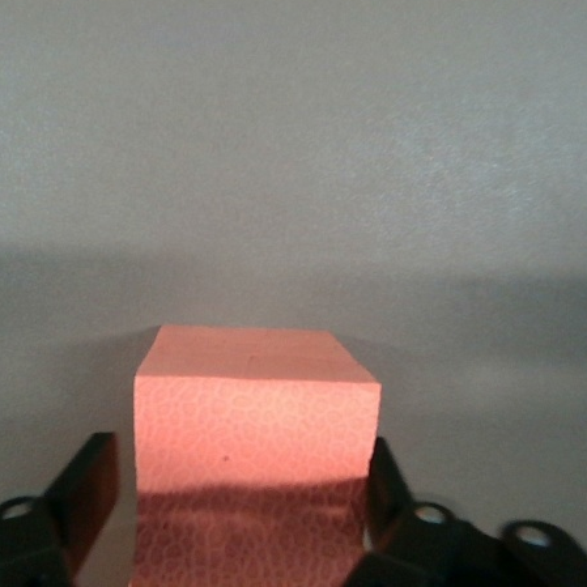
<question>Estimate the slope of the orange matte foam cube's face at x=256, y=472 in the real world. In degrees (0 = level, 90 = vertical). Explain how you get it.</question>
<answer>Normal (right, down, forward): (0.14, 0.12, -0.98)
Up: (0.13, 0.13, -0.98)
Result: 1°</answer>
